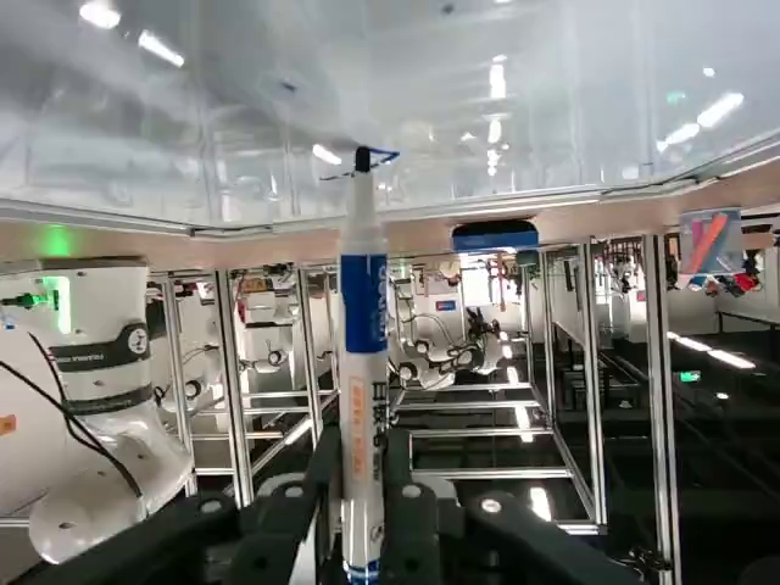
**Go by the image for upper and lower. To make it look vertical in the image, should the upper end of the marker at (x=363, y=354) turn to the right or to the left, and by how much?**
0°

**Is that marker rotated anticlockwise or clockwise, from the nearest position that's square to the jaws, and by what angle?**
1° clockwise

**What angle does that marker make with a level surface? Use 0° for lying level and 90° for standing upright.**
83°

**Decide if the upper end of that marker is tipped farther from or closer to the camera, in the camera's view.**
closer to the camera

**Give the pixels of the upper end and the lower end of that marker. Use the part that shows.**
(x=363, y=146) and (x=362, y=583)

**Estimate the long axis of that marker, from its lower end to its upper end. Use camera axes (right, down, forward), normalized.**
(0.01, -0.99, -0.12)

